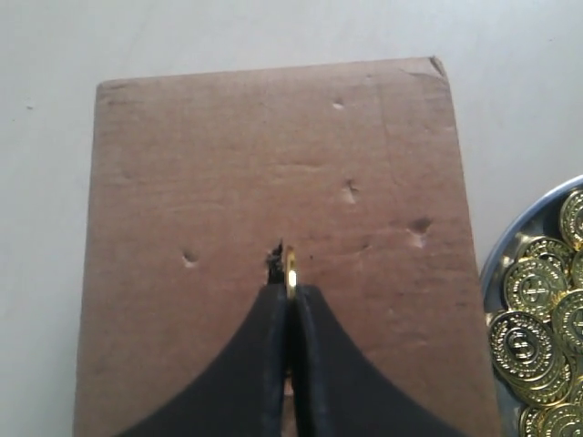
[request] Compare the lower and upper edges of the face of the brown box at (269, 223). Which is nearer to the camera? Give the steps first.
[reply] Normal (right, down, forward): x=-0.09, y=-0.21, z=-0.97
Result: The lower edge.
